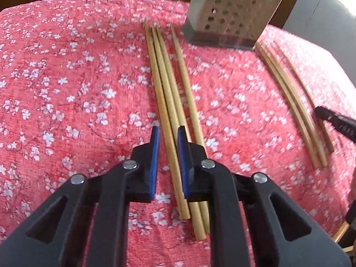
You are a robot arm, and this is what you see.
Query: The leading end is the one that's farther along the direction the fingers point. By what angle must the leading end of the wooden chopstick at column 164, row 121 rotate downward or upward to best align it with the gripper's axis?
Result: turn it 36° downward
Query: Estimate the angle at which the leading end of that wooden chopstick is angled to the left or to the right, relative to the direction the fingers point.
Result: 13° to the left
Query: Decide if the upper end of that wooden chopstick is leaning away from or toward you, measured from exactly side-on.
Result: away from me
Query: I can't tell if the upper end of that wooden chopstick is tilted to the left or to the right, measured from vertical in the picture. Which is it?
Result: to the left
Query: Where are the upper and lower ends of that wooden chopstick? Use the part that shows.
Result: column 146, row 21 and column 185, row 219
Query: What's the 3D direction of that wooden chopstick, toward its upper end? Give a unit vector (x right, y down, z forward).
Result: (-0.21, -0.90, 0.38)
